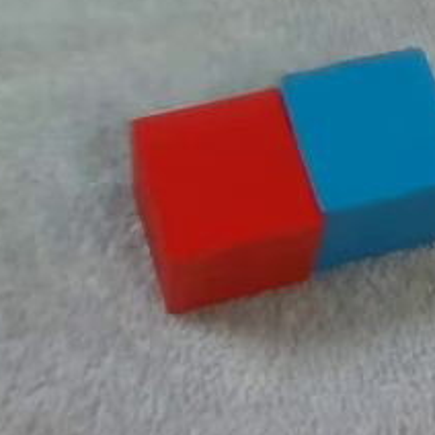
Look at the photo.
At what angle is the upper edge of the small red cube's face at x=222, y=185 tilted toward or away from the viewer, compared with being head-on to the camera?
27° away.
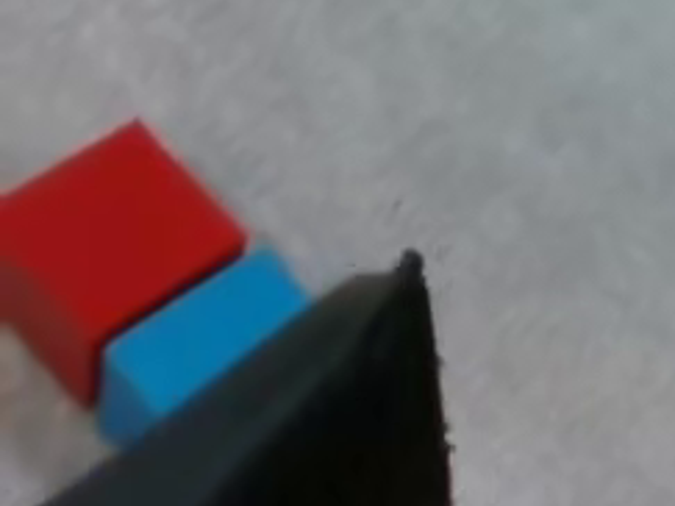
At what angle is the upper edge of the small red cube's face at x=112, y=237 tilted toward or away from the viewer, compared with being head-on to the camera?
27° away.
